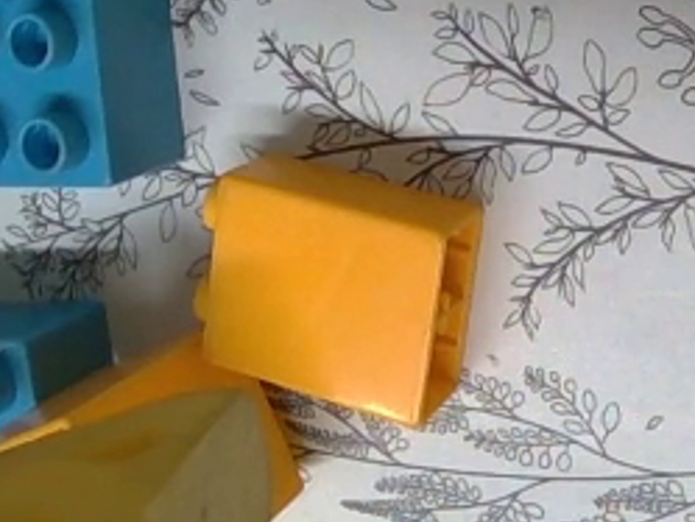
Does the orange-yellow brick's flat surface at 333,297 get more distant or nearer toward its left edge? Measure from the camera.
more distant
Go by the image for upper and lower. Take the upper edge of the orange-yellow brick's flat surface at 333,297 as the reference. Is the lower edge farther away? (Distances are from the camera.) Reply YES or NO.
YES
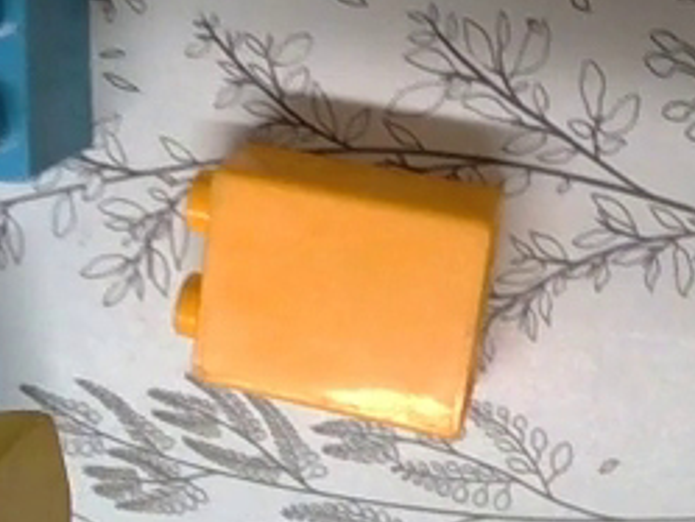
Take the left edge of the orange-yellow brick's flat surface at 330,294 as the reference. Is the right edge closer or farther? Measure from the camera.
closer
